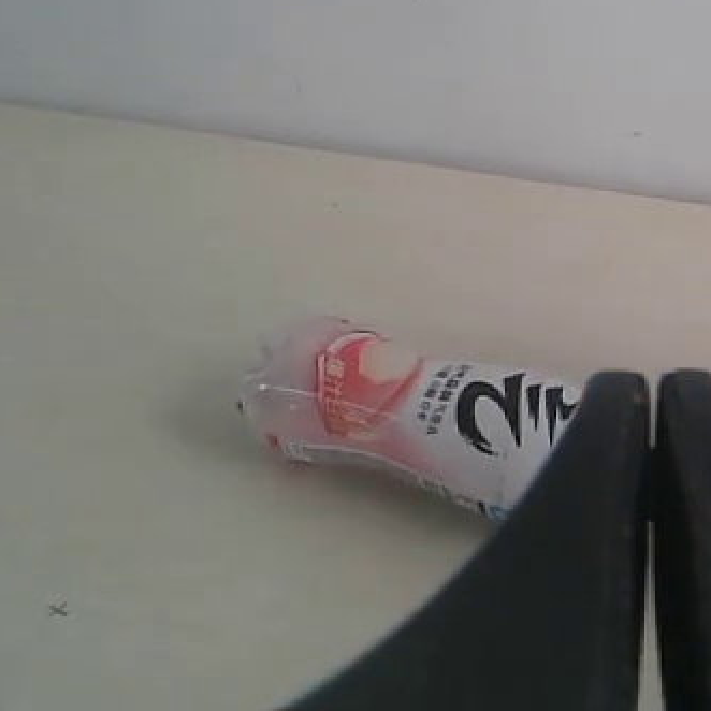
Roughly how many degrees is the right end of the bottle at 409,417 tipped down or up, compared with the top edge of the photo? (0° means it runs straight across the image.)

down by 15 degrees

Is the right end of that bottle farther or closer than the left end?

closer

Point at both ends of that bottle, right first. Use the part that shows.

564,460 and 246,374

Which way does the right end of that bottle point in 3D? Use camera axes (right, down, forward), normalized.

x=0.81, y=0.23, z=-0.54

